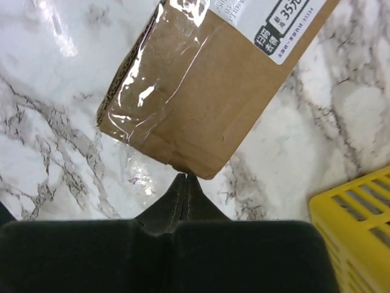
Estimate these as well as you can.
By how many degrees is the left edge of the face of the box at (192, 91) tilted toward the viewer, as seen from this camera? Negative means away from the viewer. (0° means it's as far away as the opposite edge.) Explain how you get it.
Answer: Normal (right, down, forward): x=0.09, y=0.37, z=-0.92
Result: 5
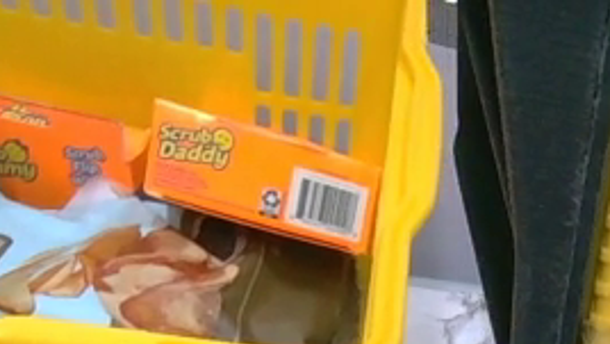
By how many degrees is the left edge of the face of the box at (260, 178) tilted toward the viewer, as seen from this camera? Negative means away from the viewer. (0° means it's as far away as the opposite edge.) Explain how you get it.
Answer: Normal (right, down, forward): x=-0.08, y=-0.09, z=-0.99
Result: -7
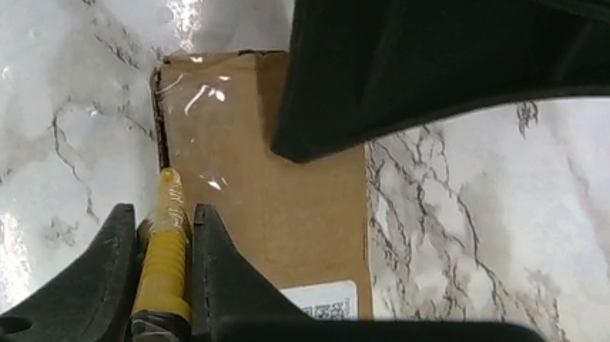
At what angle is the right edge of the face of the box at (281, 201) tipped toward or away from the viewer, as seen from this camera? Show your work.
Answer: Normal (right, down, forward): x=0.30, y=0.07, z=-0.95
Result: 15 degrees away
